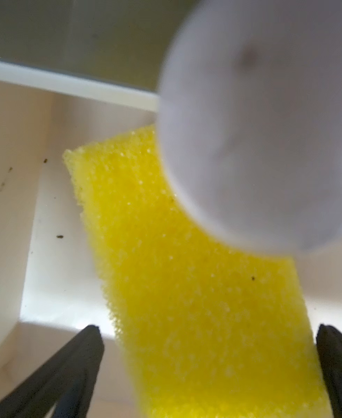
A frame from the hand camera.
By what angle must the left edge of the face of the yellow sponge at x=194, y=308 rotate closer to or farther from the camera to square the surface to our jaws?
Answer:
Turn it farther from the camera by 3°.
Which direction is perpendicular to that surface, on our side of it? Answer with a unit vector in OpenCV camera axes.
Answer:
[-0.13, 0.05, -0.99]
